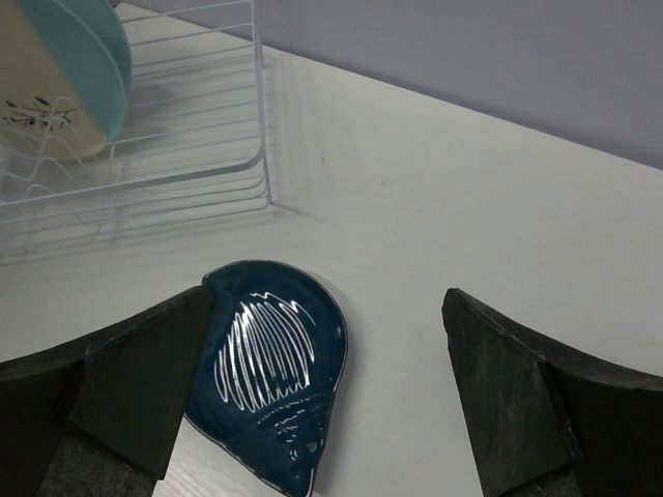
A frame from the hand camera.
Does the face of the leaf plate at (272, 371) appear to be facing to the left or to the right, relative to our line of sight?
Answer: left
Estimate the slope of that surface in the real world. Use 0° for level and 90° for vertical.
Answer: 2 degrees
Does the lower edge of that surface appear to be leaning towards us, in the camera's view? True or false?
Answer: true
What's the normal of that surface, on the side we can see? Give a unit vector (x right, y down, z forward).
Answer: (-0.14, -0.41, -0.90)
